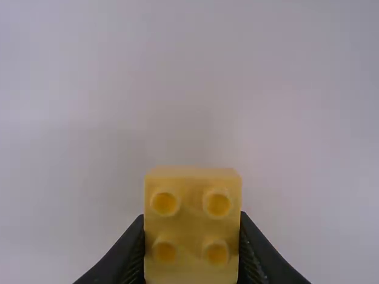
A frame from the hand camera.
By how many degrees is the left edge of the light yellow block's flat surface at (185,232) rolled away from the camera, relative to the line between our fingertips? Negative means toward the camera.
3

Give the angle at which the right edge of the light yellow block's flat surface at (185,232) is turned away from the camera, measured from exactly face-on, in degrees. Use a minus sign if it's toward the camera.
-4

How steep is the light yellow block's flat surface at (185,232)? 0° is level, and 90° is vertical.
2 degrees

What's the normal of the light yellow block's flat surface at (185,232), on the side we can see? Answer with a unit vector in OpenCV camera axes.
[-0.06, -0.01, -1.00]

